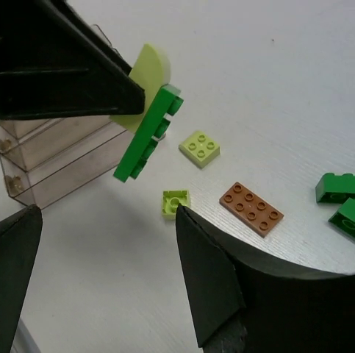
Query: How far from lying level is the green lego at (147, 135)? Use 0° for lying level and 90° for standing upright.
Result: 37 degrees
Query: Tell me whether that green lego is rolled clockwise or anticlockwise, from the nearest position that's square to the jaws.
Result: Clockwise
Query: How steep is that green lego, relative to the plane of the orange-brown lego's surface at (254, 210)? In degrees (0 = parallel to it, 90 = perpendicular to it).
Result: 35 degrees
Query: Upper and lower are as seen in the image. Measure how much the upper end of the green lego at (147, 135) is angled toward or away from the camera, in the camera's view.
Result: Toward the camera by 18 degrees
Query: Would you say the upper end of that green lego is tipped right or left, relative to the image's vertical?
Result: Right
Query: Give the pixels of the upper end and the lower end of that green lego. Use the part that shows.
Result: (173, 86) and (123, 182)
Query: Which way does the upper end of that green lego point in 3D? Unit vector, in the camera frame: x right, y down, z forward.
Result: x=0.49, y=-0.79, z=-0.37
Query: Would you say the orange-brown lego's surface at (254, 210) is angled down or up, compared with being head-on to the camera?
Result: Up
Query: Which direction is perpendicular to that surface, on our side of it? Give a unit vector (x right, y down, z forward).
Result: x=-0.17, y=-0.41, z=-0.89
